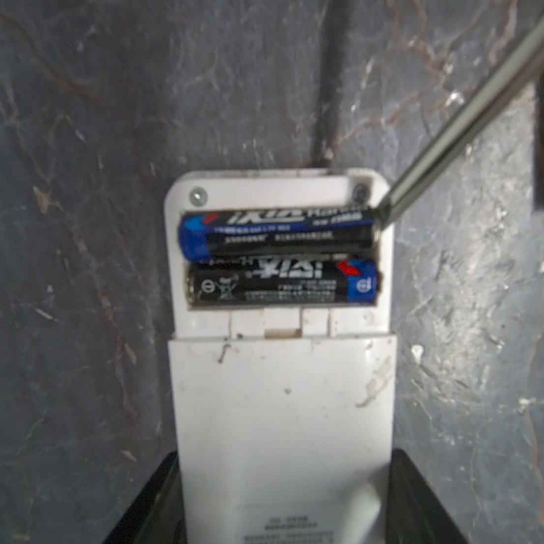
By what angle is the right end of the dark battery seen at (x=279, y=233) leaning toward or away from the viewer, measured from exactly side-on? Toward the viewer by 6°.
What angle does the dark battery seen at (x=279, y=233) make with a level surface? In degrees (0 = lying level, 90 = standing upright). 1°.
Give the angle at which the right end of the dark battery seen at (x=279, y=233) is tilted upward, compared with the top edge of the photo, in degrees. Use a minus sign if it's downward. 3
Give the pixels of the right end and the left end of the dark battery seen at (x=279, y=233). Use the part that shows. (x=378, y=228) and (x=178, y=237)
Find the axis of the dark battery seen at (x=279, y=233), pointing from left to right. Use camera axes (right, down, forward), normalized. x=0.99, y=-0.03, z=-0.13
